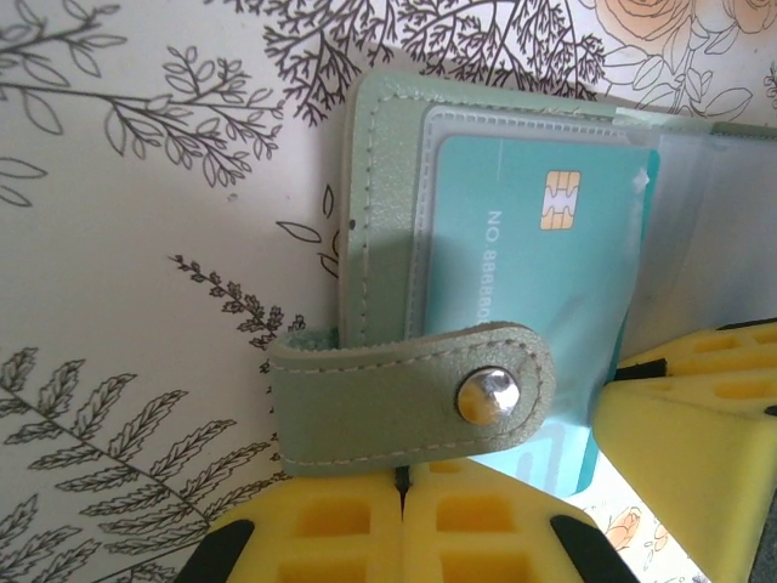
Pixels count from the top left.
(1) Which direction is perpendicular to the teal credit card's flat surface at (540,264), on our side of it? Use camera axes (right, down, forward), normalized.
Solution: (0.40, 0.28, -0.87)
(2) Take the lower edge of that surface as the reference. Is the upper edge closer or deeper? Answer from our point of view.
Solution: closer
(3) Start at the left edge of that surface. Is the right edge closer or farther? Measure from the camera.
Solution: farther
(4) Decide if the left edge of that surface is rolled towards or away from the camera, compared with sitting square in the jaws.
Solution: towards
